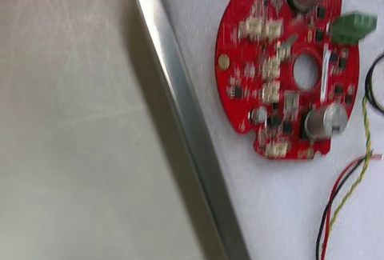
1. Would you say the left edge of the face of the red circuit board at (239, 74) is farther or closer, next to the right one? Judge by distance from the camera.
Closer.
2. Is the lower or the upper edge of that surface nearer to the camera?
Lower.
